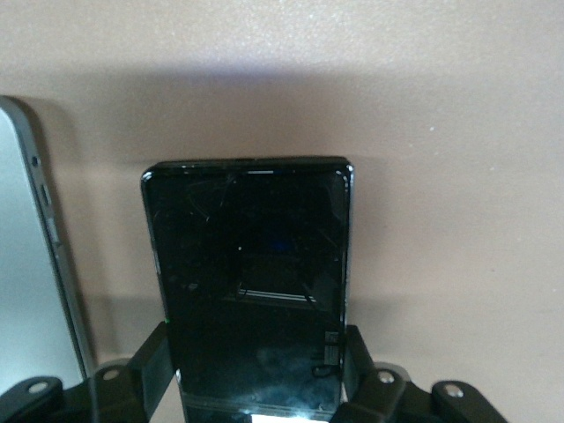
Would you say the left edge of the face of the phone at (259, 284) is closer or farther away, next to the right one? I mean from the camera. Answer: farther away
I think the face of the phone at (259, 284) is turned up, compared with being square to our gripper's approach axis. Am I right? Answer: nope
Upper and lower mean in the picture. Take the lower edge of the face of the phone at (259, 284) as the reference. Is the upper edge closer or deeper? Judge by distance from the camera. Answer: closer
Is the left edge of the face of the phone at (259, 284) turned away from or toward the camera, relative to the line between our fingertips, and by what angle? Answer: 6 degrees away
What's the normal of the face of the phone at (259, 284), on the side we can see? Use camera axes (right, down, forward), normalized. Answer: [-0.10, 0.32, -0.94]
